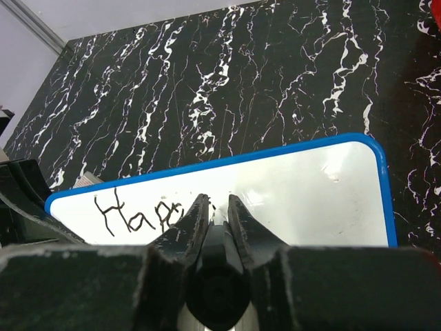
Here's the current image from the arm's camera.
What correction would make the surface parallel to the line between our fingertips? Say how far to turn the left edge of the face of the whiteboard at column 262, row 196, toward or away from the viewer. Turn it toward the viewer by 14 degrees.
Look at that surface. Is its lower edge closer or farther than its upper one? Farther.
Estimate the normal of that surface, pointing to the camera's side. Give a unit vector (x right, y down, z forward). x=-0.25, y=0.23, z=-0.94
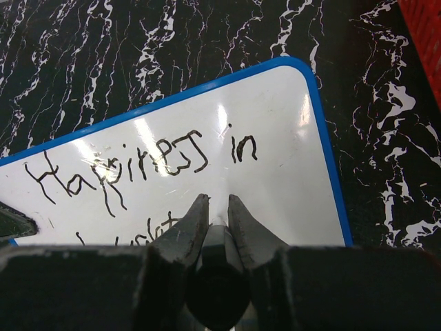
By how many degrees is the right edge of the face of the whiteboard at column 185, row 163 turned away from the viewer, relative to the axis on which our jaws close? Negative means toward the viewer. -8
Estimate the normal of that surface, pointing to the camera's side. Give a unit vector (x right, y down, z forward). x=-0.14, y=0.32, z=-0.94
